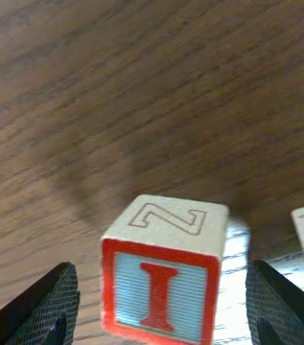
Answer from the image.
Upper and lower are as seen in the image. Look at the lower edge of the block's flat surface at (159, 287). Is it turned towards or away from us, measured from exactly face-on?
away
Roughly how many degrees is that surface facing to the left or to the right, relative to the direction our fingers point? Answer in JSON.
{"direction": "left", "degrees": 14}
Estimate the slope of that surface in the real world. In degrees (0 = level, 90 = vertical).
2°
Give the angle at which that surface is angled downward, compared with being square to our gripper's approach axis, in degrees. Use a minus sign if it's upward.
-9
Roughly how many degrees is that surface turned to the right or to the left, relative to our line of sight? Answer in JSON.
{"direction": "left", "degrees": 17}
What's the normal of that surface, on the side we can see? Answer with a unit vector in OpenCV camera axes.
(-0.26, 0.26, -0.93)
